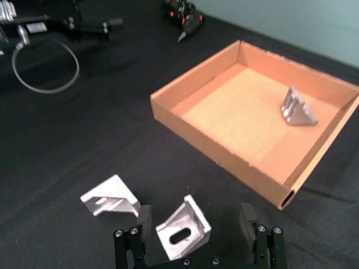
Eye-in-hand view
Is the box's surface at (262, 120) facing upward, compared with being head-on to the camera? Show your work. Normal (right, down, forward): [-0.02, -0.65, -0.76]
Result: Yes
